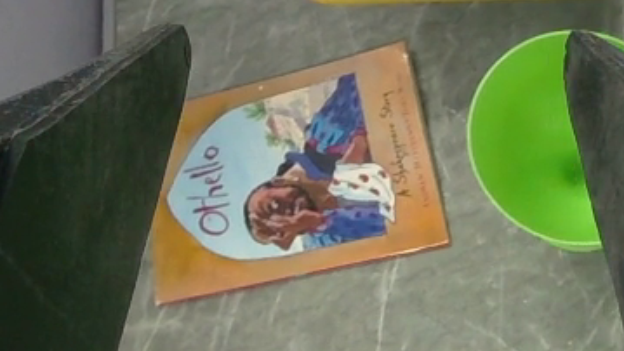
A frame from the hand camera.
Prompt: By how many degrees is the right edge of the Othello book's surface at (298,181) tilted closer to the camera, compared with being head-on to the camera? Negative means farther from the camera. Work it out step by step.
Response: Normal (right, down, forward): x=-0.34, y=-0.09, z=-0.94
Result: 21

